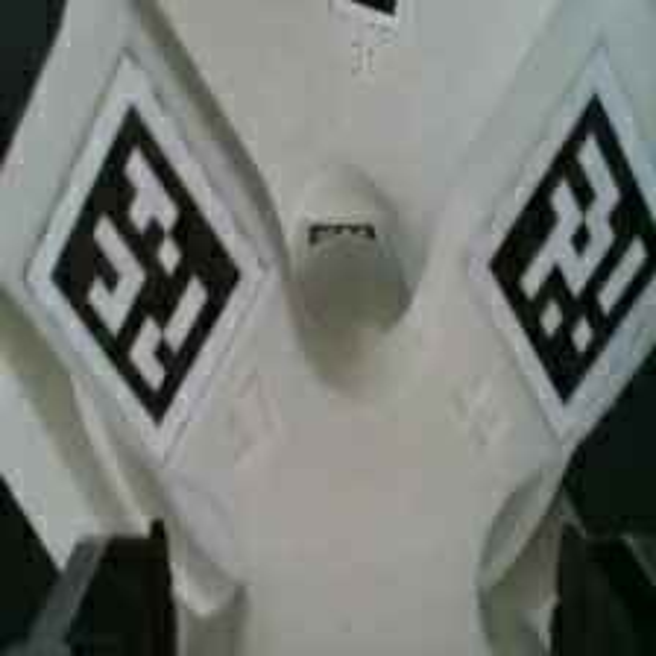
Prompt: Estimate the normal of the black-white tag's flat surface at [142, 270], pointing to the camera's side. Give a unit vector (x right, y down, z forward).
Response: x=0.03, y=0.35, z=-0.94

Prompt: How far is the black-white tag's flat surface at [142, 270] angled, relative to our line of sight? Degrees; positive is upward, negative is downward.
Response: -18

